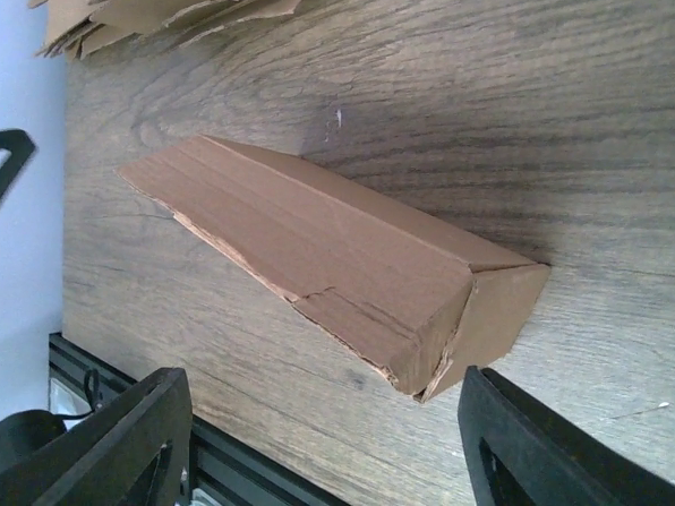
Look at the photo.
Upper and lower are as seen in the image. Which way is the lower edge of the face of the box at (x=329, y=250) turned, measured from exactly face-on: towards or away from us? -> Towards us
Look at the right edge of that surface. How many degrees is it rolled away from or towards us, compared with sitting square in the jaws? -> Towards us by 2°
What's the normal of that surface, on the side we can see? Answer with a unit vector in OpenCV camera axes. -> x=-0.01, y=-0.78, z=-0.63
